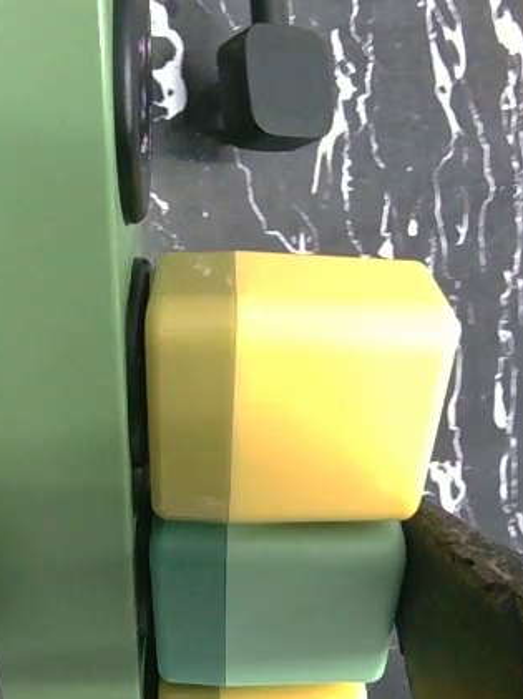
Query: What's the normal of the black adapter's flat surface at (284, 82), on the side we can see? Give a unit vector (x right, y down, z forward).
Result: x=0.70, y=0.00, z=-0.71
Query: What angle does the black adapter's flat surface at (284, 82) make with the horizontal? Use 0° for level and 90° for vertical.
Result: 5°
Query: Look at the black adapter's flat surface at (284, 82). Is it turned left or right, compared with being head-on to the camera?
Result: Right
